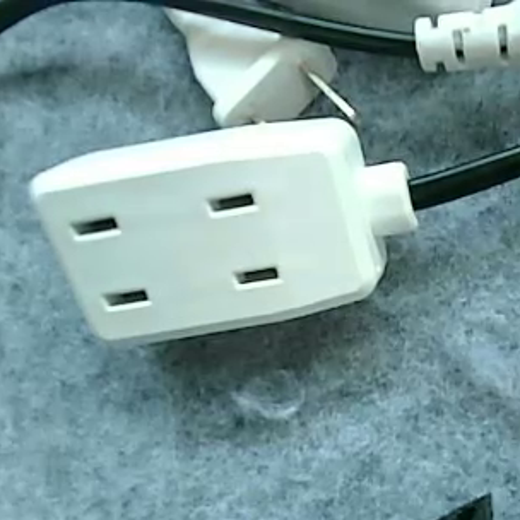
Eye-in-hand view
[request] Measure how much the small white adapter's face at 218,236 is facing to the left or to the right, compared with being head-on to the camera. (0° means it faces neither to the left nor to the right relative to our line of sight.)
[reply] left by 19 degrees
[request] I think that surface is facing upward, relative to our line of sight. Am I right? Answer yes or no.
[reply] no
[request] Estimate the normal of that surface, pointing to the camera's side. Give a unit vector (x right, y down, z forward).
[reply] [-0.26, 0.34, -0.90]
